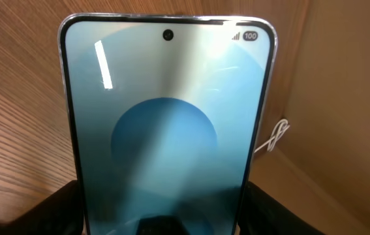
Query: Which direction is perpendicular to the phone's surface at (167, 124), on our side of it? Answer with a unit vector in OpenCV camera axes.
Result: x=0.11, y=0.34, z=-0.93
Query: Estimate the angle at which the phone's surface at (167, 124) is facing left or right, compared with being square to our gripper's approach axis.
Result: 0°
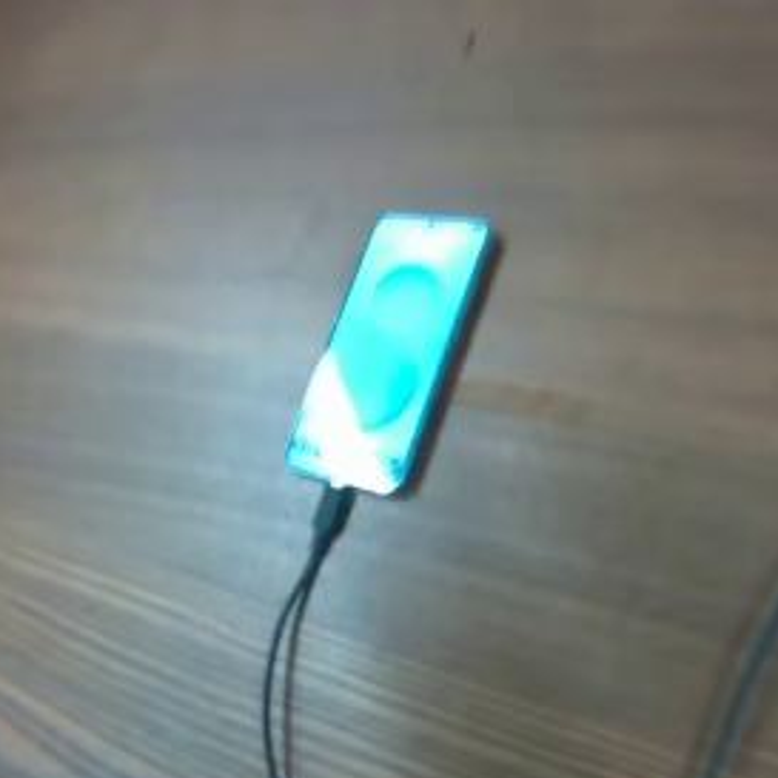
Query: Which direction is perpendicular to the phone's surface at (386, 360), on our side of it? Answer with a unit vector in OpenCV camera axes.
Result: x=-0.42, y=-0.41, z=-0.81
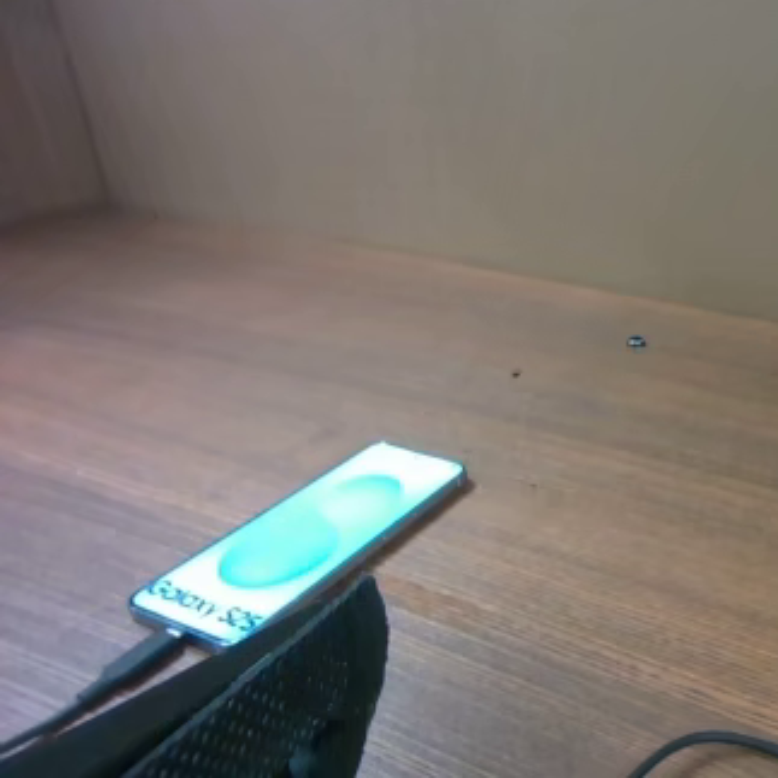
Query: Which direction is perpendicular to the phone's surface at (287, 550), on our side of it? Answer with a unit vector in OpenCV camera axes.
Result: x=-0.16, y=-0.89, z=-0.43
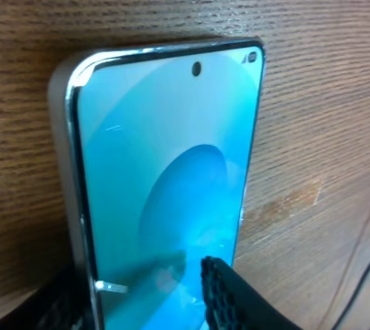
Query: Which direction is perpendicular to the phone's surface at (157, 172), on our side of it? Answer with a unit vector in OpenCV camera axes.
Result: x=0.68, y=0.34, z=-0.65
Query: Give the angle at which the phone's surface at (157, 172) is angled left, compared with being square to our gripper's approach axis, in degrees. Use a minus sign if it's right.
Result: -38
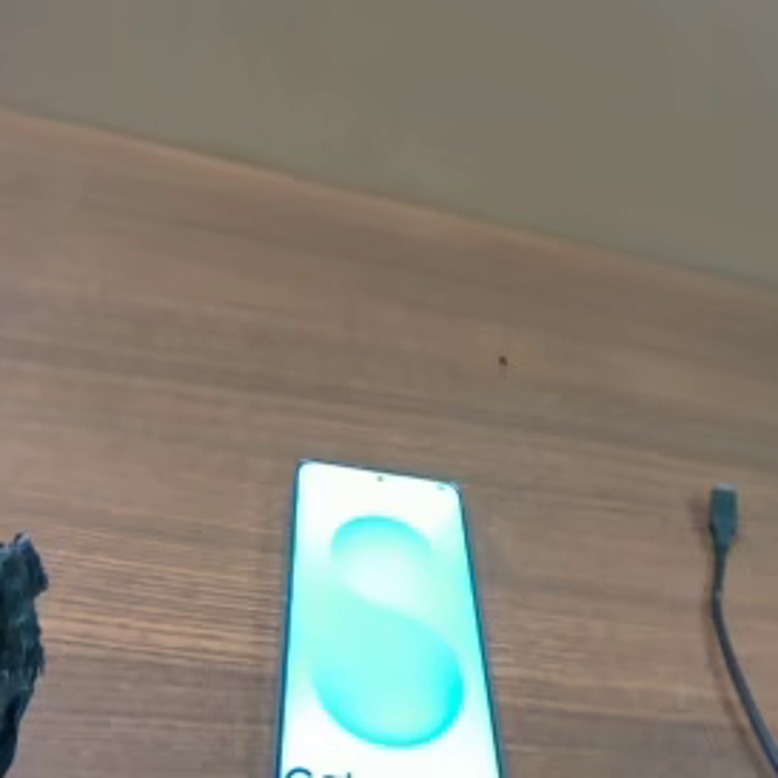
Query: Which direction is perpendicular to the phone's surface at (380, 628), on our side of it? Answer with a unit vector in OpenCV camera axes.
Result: x=0.26, y=-0.77, z=-0.58
